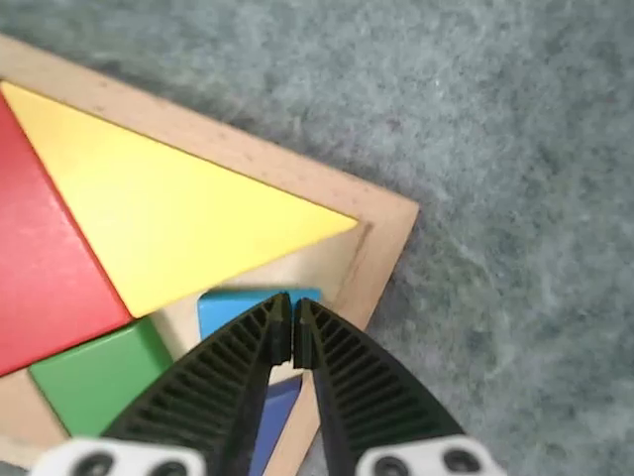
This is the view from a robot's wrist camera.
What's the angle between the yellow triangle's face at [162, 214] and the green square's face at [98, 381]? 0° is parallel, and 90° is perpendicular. 2 degrees
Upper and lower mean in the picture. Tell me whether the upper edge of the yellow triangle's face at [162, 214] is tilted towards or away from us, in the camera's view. towards us
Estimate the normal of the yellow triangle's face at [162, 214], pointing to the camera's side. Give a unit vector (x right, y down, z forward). (-0.01, 0.21, -0.98)
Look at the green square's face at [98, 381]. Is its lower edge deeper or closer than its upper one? deeper
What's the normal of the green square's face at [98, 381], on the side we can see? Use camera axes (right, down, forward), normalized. (-0.04, 0.23, -0.97)
